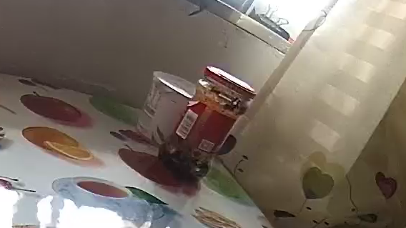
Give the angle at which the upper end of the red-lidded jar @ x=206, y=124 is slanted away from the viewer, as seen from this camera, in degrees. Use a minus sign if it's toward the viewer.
-12
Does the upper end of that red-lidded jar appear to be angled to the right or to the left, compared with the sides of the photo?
Right.
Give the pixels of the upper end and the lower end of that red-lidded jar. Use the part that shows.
x=235, y=77 and x=178, y=172
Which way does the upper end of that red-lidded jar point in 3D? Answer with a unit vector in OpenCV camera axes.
x=0.49, y=-0.85, z=-0.18
